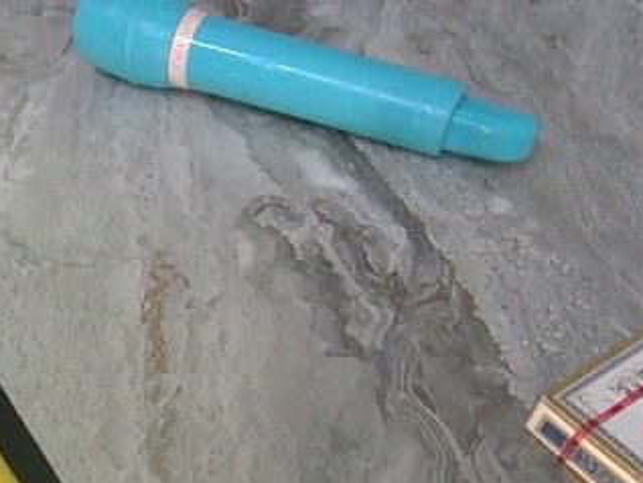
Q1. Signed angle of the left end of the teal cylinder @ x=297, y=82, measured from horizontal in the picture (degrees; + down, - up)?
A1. -13

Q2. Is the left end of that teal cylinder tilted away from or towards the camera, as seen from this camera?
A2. away

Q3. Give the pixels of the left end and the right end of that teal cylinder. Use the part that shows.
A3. x=71, y=30 and x=537, y=140

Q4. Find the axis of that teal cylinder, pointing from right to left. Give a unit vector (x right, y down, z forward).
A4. x=-0.93, y=-0.31, z=0.17

